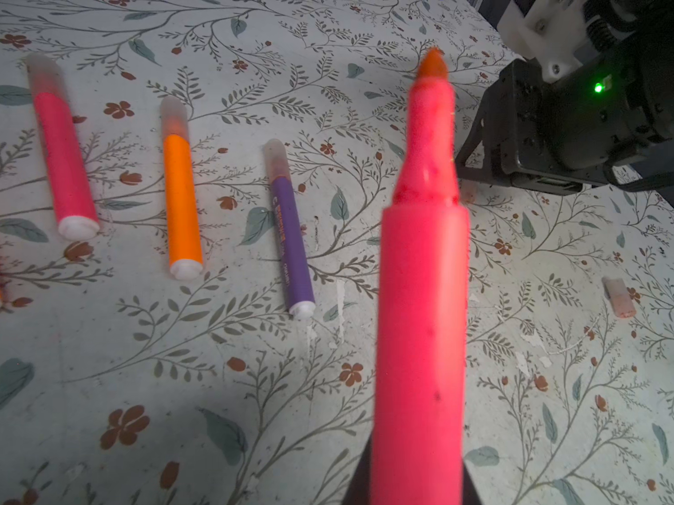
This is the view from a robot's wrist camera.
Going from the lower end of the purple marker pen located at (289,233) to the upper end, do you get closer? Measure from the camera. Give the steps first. Ends: upper (273,139); lower (304,319)
Axis, lower to upper (right, down, forward): (-0.21, -0.84, 0.50)
Result: No.
